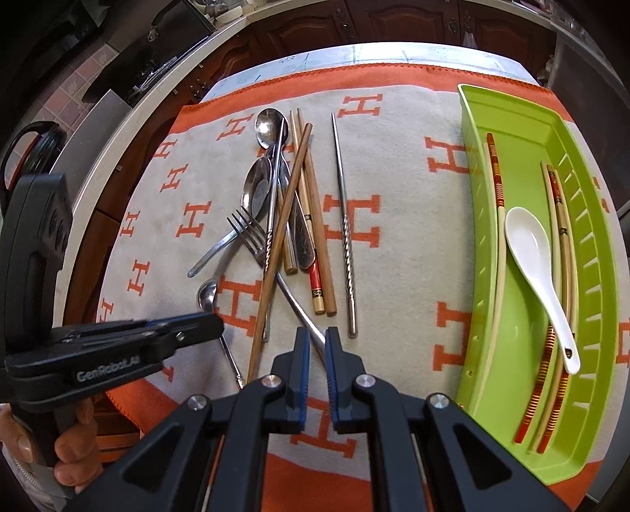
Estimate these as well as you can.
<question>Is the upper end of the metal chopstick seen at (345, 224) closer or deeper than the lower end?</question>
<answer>deeper</answer>
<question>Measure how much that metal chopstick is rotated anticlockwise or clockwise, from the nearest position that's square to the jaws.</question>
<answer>anticlockwise by 2 degrees</answer>
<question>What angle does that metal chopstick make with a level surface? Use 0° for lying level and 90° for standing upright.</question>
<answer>1 degree</answer>
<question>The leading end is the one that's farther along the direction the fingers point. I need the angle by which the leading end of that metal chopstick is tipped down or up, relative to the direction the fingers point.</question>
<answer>up by 56 degrees</answer>
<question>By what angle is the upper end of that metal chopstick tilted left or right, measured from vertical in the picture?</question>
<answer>left by 5 degrees</answer>
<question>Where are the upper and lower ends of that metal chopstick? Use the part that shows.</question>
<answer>(332, 112) and (353, 337)</answer>
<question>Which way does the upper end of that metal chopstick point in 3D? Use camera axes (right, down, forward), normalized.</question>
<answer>[-0.02, -0.92, 0.39]</answer>
